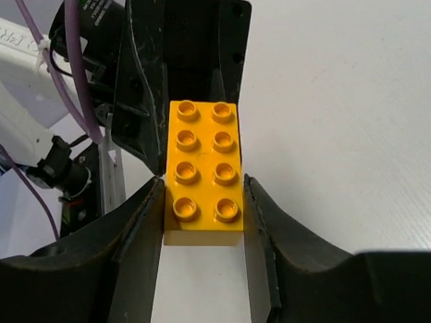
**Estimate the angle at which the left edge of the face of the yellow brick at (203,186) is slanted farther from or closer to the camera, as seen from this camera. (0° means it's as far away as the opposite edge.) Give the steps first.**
Normal (right, down, forward): x=0.11, y=-0.50, z=-0.86
Result: 5 deg closer

